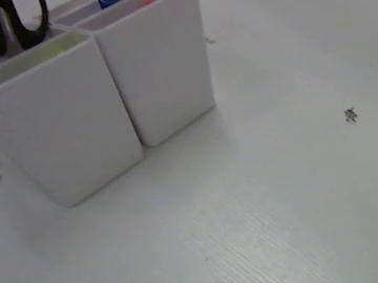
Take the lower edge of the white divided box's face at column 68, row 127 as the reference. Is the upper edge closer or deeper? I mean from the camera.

closer

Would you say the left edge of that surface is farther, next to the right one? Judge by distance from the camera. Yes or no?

no

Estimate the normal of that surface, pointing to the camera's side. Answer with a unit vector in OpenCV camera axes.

(0.62, 0.54, -0.57)

